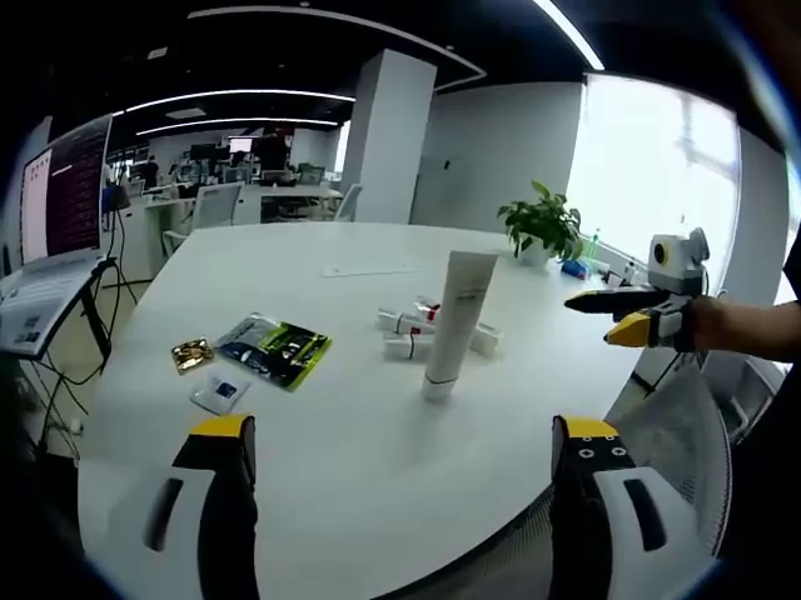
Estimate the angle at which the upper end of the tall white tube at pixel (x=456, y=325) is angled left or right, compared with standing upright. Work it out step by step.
Ends: upper (x=476, y=249); lower (x=433, y=400)
Axis, lower to upper (right, down, forward): (0.15, -0.90, -0.41)
Up: (0.16, -0.88, -0.45)
Result: Left by 1°.
